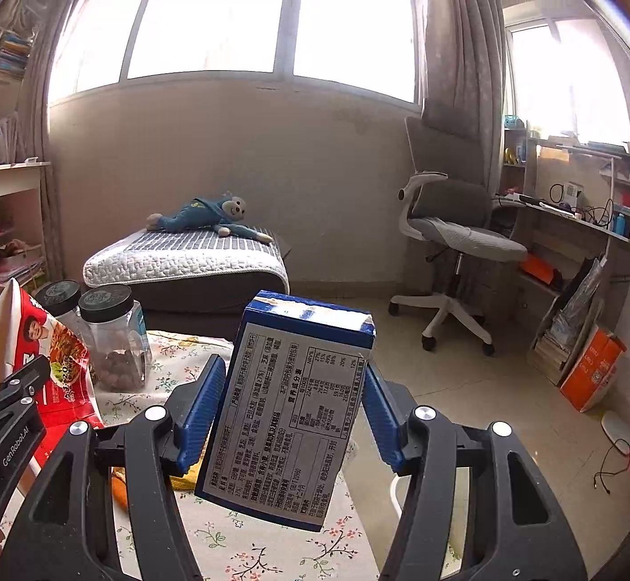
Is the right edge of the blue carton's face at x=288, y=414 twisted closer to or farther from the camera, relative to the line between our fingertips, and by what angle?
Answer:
5 deg closer.
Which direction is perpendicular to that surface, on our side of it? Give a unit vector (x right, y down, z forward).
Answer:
[-0.02, -0.41, -0.91]
